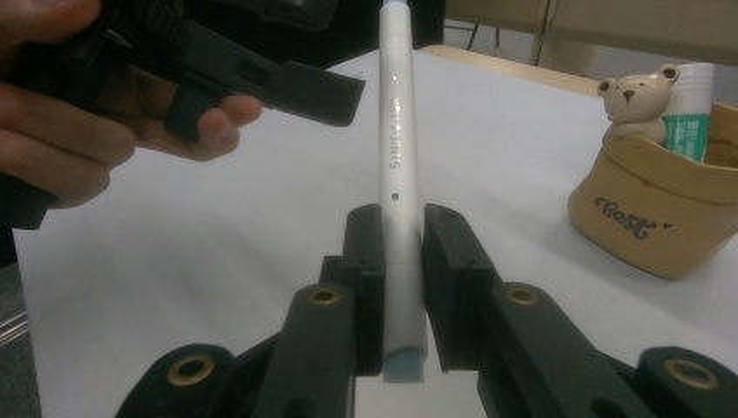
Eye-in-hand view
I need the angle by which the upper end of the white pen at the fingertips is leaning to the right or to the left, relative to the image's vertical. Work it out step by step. Ends: upper <393, 0>; lower <408, 382>
Result: to the left by 2°
